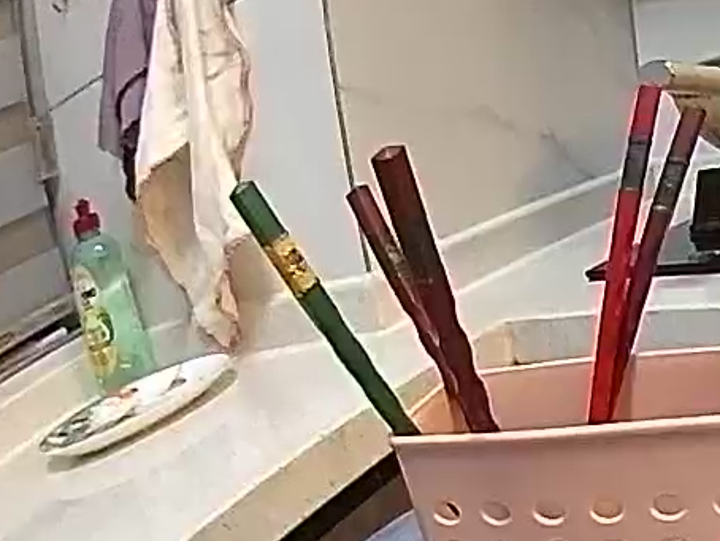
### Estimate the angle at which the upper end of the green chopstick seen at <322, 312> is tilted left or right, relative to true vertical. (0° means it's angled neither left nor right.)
19 degrees left.

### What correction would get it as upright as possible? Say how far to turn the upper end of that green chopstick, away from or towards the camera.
Turn it 8 degrees away from the camera.

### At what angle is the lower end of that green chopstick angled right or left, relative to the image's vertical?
34 degrees right.

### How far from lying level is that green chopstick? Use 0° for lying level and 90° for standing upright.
70 degrees.

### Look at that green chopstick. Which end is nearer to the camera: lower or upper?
Upper.

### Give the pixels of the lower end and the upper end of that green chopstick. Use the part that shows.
<411, 439> and <238, 185>

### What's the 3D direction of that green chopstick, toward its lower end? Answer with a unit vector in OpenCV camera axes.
x=0.54, y=0.80, z=0.29

